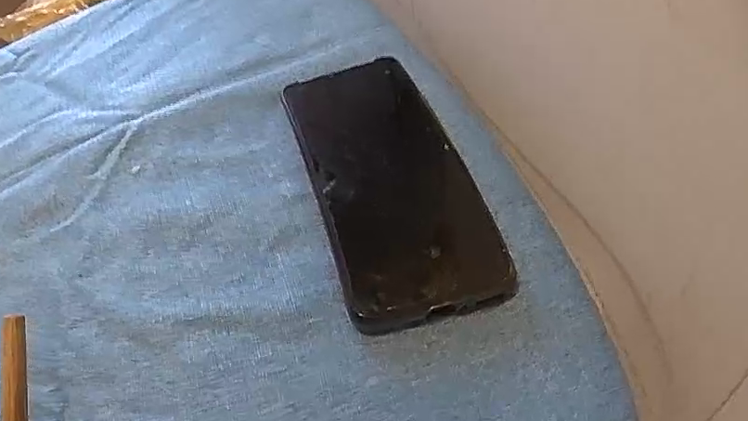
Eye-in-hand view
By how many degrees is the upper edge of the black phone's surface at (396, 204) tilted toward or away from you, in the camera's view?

Away from me by 41°.

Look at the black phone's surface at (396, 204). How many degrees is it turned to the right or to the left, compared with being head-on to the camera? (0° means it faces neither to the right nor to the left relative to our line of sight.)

To the left by 4°.

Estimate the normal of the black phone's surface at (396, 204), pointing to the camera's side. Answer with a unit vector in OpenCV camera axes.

(-0.08, -0.65, -0.75)

